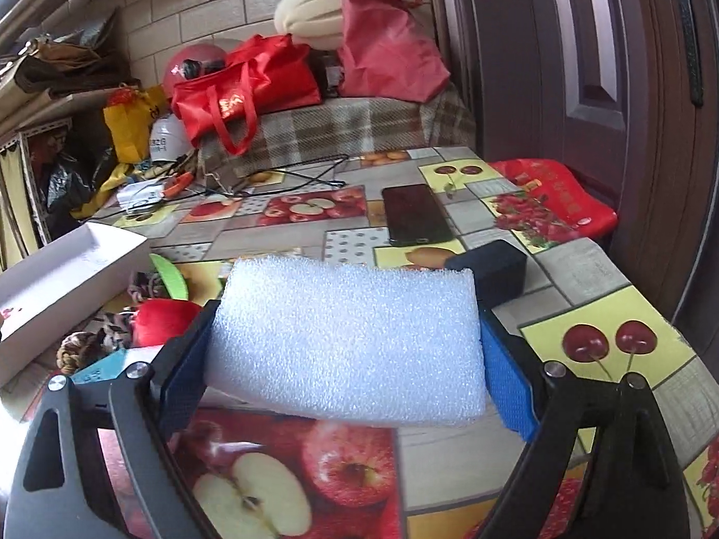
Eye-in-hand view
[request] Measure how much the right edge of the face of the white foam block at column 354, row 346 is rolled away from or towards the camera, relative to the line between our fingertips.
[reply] Towards by 1 degree.
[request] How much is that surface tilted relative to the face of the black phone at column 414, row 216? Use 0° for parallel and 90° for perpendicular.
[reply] 25 degrees.
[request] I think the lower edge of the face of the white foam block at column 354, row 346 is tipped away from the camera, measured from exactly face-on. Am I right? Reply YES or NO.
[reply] NO
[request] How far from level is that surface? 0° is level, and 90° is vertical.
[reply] 26 degrees.
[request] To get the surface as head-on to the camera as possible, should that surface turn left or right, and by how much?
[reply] Turn it left by 1 degree.
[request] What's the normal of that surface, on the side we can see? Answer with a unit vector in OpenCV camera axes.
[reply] x=0.02, y=-0.51, z=-0.86
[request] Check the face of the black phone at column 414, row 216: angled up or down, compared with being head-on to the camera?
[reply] Up.
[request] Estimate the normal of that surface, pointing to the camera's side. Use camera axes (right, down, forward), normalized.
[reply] x=-0.14, y=-0.80, z=-0.58
